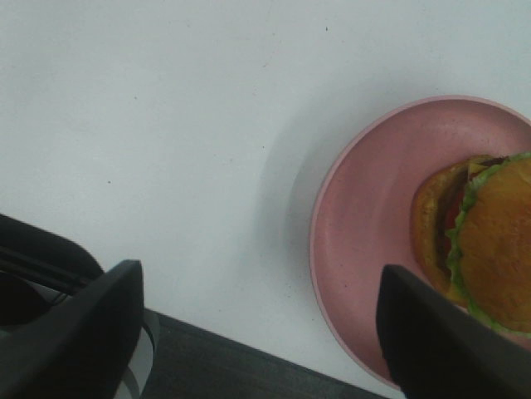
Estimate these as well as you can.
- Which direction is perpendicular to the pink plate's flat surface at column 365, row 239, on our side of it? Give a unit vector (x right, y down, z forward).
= x=0.17, y=0.02, z=-0.98
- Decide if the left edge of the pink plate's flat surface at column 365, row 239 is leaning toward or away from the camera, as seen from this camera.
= toward the camera
